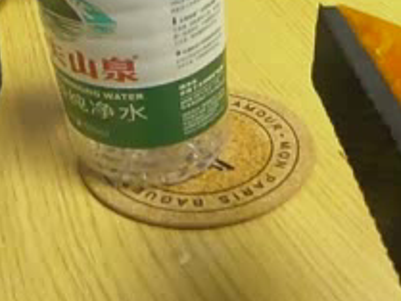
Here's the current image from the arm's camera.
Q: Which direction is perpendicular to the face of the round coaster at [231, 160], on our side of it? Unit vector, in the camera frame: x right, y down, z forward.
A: [0.04, -0.54, -0.84]
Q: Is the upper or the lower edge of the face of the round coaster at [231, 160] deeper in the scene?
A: Upper.
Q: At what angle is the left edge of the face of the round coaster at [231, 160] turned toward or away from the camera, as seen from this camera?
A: Toward by 4 degrees.
